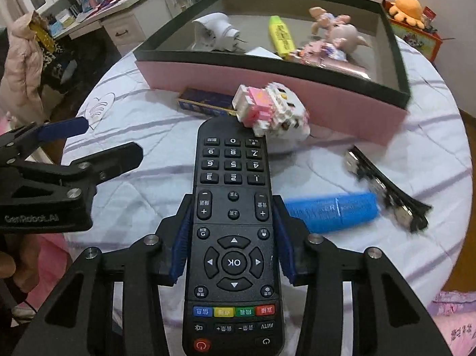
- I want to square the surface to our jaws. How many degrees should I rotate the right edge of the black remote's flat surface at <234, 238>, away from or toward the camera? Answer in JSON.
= {"turn": "toward", "degrees": 3}
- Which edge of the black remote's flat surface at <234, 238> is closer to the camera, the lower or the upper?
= Lower.
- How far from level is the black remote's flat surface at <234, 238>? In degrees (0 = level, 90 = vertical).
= 15°.
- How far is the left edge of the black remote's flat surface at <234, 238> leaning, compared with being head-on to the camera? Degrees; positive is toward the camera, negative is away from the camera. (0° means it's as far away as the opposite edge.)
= 4
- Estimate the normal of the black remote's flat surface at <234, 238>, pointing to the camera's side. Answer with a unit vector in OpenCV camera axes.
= (0.07, -0.50, -0.86)
